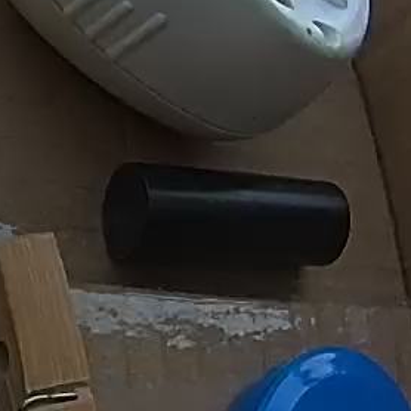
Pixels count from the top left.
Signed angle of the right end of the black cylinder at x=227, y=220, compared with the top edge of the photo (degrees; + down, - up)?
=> 4
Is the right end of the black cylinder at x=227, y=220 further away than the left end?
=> yes
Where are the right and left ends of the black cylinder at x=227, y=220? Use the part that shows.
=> x=349, y=228 and x=102, y=211
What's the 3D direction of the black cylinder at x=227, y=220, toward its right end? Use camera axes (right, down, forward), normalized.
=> x=0.82, y=0.06, z=0.56
